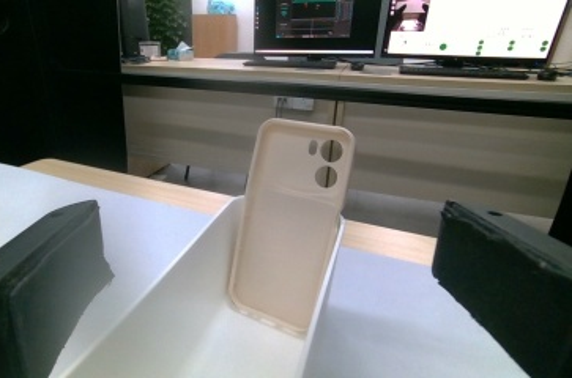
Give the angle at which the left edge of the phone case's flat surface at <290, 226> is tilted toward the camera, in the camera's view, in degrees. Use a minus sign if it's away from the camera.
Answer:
-16
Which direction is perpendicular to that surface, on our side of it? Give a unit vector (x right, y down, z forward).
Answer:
[-0.29, 0.04, -0.96]
